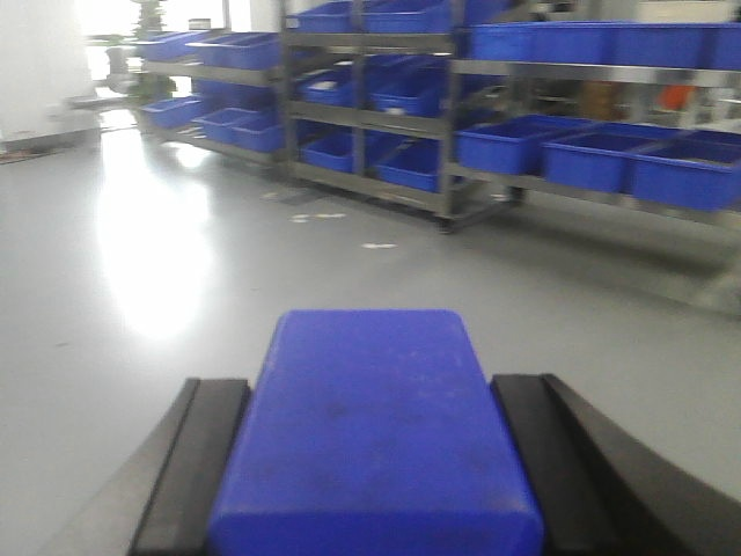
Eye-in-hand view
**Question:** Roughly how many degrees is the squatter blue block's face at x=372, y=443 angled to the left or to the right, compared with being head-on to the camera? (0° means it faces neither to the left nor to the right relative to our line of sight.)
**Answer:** To the right by 1°.

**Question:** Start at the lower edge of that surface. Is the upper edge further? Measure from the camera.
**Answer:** Yep.

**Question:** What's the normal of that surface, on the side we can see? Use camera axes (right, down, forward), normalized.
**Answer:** (0.00, -0.91, -0.41)

